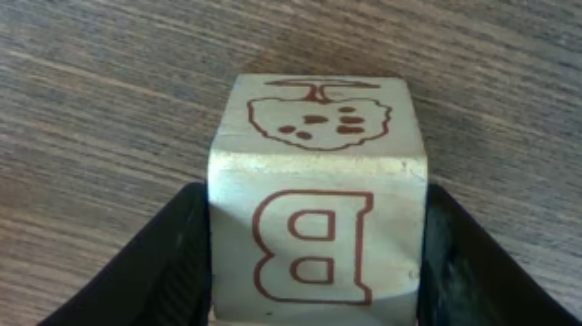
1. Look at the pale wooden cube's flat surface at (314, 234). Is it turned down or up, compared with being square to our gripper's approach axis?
Up
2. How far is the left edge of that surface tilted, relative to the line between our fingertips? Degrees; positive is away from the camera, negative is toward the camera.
1
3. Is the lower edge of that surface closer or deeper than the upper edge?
Deeper
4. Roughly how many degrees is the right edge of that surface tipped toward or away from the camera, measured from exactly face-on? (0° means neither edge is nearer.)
1° toward
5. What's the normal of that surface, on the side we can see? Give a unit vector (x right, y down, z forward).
(-0.05, 0.47, -0.88)
